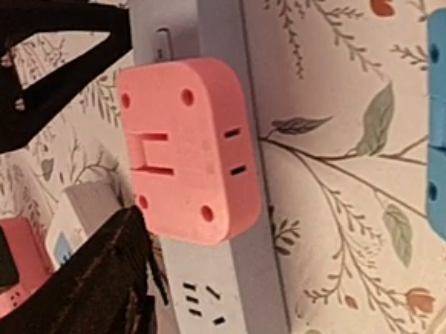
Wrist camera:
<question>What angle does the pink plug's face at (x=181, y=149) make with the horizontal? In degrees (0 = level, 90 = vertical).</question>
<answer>3°</answer>
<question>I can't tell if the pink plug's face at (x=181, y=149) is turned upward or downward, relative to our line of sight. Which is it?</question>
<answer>Down</answer>
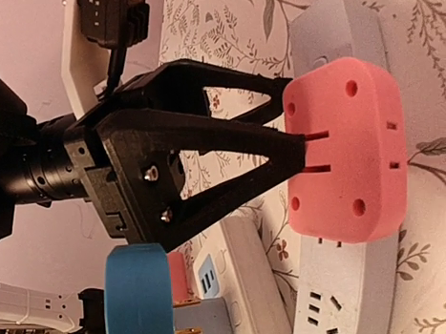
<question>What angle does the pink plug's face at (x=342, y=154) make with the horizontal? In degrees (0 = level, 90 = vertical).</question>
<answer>2°</answer>
